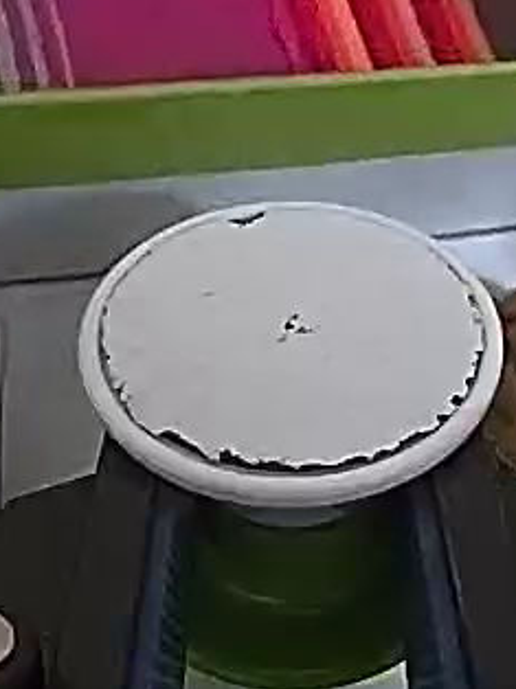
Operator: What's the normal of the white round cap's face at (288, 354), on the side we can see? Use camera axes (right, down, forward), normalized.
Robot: [-0.01, -0.64, -0.77]
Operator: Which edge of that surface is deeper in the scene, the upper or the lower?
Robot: Upper
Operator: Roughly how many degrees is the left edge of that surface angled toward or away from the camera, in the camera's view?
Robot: 1 degree toward
